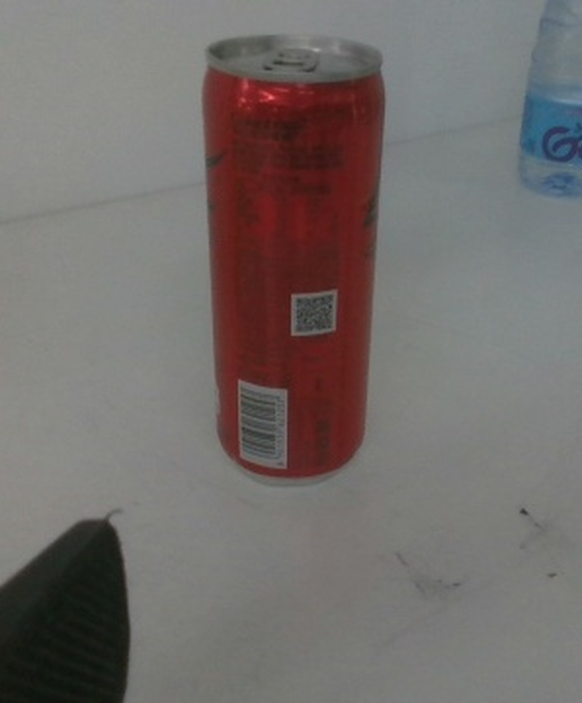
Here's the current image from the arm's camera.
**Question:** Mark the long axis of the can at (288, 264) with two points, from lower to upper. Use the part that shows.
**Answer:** (293, 479) and (283, 35)

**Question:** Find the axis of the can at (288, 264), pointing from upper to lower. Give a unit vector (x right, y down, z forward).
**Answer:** [0.02, 0.83, 0.56]

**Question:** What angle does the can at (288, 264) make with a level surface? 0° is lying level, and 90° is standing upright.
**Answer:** 87°

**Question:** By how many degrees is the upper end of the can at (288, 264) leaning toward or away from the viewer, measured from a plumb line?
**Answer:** Toward by 3°

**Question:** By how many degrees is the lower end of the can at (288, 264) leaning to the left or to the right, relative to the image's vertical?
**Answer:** Right by 1°

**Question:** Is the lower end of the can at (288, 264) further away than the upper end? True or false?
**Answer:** True

